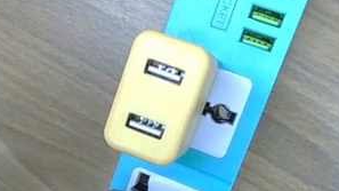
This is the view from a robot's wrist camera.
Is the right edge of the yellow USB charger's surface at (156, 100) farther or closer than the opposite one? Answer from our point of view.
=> closer
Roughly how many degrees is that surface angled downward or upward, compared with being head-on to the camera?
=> 0°
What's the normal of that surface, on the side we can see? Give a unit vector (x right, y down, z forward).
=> (-0.15, -0.01, -0.99)
